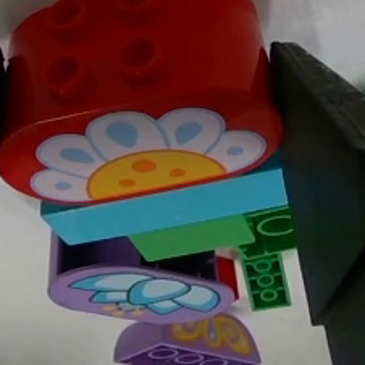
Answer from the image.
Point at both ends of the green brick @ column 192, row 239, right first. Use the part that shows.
column 252, row 228 and column 133, row 250
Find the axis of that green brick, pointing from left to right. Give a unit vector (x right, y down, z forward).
[0.97, -0.19, -0.17]
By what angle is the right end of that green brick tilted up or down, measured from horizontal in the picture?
11° up
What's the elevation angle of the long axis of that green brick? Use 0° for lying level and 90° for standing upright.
1°
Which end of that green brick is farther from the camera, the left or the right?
left
